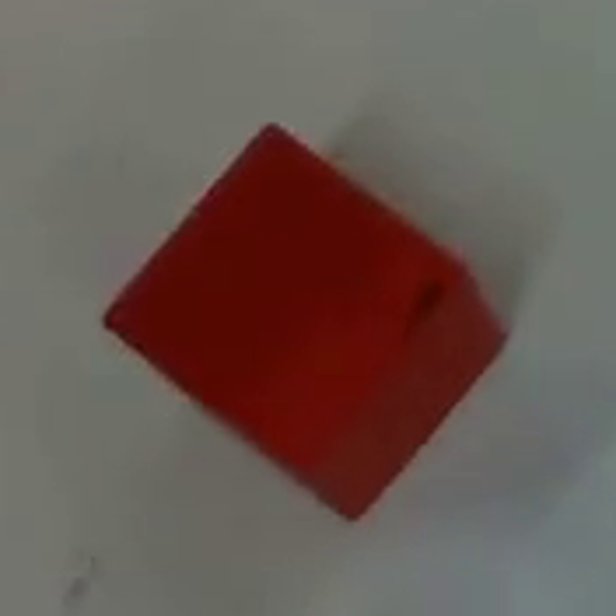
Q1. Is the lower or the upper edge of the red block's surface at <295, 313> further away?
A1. upper

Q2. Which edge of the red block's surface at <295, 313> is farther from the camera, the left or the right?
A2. left

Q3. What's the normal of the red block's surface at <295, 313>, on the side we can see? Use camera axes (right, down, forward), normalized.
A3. x=-0.22, y=-0.30, z=-0.93

